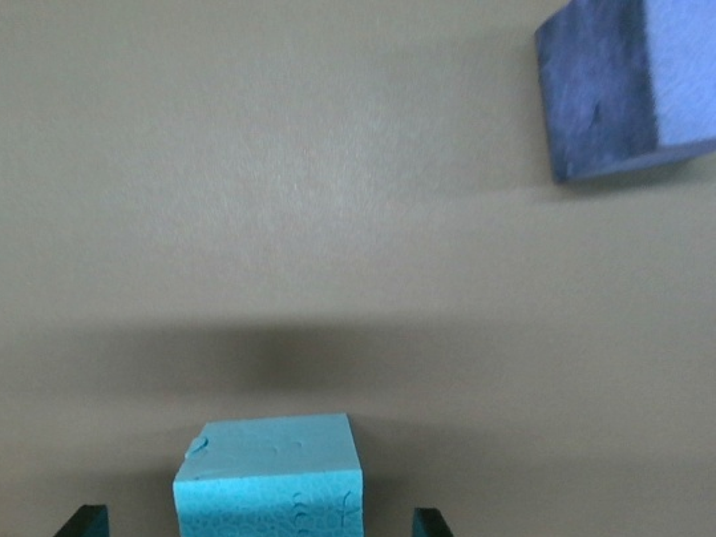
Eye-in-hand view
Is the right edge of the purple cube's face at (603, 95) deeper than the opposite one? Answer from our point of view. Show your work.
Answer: Normal (right, down, forward): x=-0.97, y=0.20, z=-0.15
Result: no
